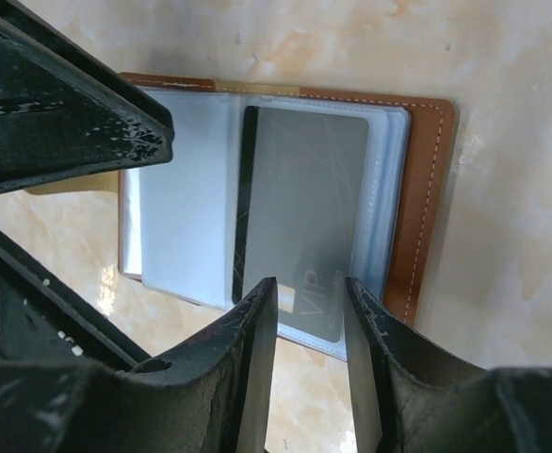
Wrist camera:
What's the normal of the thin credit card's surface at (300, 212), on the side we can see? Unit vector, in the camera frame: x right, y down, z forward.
x=-0.57, y=0.16, z=-0.81
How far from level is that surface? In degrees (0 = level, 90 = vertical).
0°
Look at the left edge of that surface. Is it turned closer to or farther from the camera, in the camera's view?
farther from the camera
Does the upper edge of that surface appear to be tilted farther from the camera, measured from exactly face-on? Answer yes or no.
no
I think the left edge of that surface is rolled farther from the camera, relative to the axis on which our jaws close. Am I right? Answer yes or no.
yes
